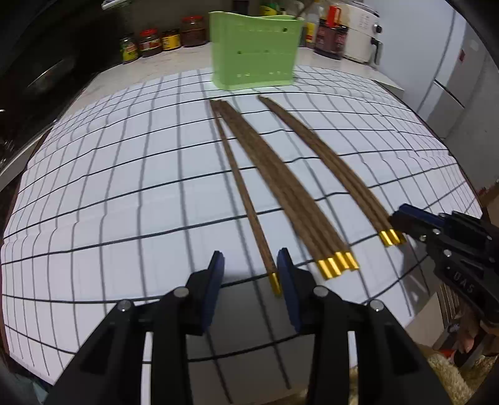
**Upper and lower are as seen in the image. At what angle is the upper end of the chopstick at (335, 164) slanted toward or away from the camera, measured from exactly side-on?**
28 deg away from the camera

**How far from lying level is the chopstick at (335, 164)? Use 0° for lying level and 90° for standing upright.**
0 deg

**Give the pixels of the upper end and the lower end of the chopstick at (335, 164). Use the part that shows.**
(259, 95) and (397, 246)

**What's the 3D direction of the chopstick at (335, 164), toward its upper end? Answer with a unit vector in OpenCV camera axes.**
[-0.46, -0.76, 0.46]

